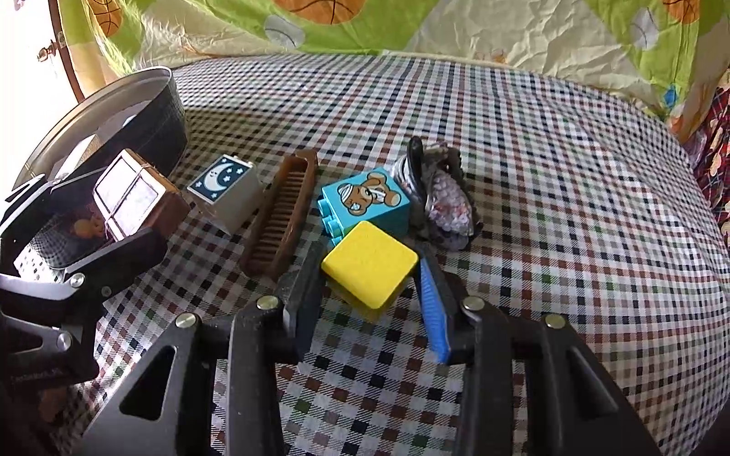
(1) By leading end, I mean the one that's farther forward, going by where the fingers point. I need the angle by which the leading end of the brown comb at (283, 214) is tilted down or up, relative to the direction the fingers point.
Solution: Up by 30 deg.
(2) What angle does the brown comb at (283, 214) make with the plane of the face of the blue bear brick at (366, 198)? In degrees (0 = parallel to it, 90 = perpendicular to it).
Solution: 1 deg.
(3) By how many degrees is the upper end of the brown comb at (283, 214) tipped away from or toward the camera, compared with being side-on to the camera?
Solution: Away by 36 deg.
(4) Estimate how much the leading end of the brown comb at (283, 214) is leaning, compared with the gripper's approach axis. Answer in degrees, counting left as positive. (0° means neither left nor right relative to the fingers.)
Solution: -6
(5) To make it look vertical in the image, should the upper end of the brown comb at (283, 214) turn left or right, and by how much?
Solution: Turn it left by 19 deg.
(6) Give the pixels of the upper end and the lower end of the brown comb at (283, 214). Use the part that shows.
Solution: (308, 147) and (261, 281)
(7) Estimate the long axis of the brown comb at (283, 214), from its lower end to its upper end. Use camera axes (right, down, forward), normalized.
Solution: x=0.10, y=-0.82, z=0.57
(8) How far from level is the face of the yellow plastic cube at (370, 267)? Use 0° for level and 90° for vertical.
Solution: 6 deg.
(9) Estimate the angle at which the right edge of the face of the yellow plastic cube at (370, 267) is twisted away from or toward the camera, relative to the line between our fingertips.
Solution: Toward by 1 deg.
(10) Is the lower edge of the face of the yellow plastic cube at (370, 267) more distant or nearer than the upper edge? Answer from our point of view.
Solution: Nearer.
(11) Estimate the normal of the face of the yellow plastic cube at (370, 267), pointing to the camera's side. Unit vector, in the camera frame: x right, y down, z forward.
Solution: x=-0.02, y=-0.49, z=-0.87
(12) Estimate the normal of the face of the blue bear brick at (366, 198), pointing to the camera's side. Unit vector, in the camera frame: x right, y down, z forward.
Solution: x=-0.04, y=-0.59, z=-0.81
